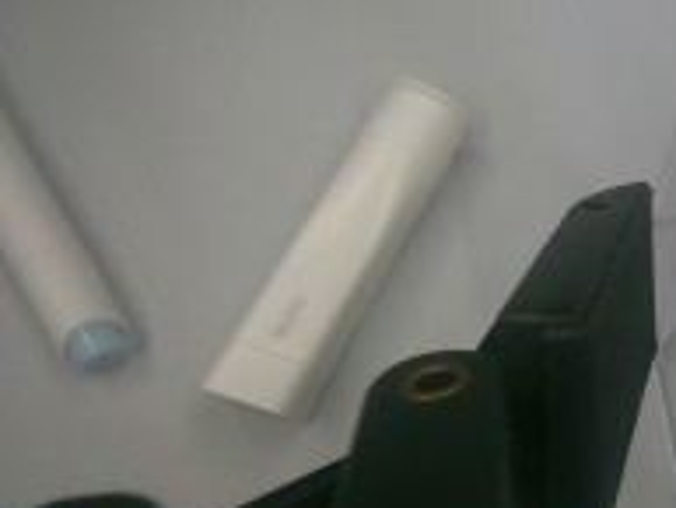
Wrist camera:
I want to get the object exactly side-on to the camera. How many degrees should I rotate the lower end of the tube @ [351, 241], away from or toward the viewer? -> turn it 14° away from the viewer
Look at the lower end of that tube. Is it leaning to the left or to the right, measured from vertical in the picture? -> left
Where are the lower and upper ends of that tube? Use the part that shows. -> [249, 405] and [443, 95]
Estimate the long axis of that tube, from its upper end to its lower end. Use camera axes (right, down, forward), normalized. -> x=-0.47, y=0.86, z=-0.21
